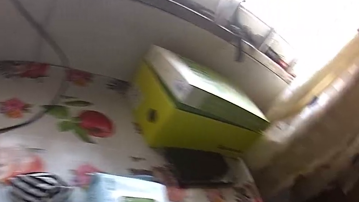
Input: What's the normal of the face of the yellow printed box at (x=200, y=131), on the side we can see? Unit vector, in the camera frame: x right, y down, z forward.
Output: (0.38, 0.66, -0.65)
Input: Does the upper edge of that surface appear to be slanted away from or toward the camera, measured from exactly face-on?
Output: Toward
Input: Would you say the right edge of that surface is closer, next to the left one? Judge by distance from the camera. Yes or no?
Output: No
